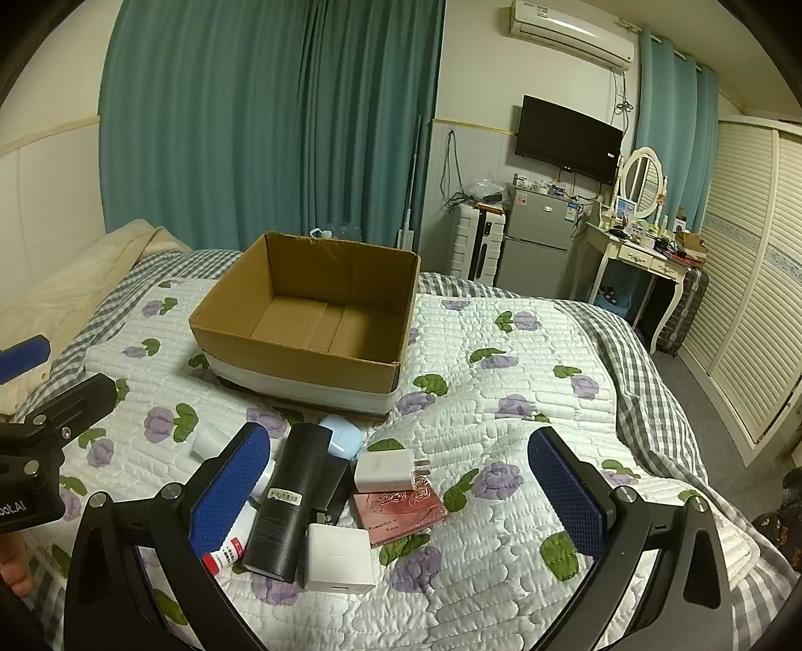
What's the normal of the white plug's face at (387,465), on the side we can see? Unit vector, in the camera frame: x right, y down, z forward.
(-0.14, -0.88, -0.45)
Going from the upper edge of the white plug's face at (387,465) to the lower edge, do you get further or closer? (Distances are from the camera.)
Closer
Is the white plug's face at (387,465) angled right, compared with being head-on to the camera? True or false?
False
